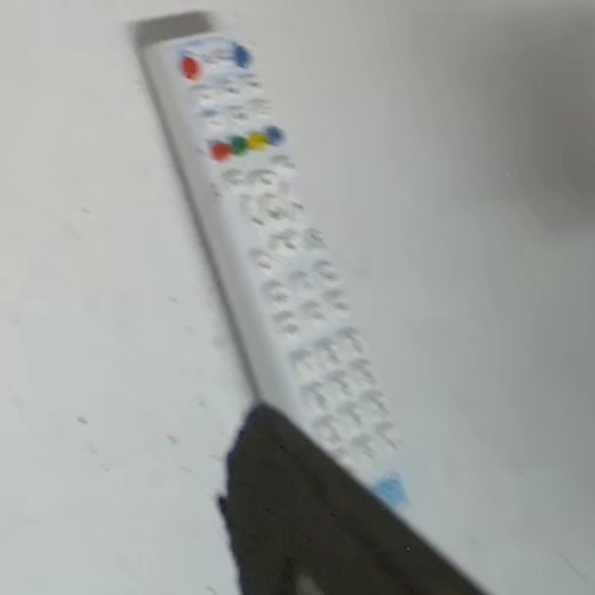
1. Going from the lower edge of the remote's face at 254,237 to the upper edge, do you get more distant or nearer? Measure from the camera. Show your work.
Normal (right, down, forward): (0.73, -0.12, -0.68)
Result: more distant
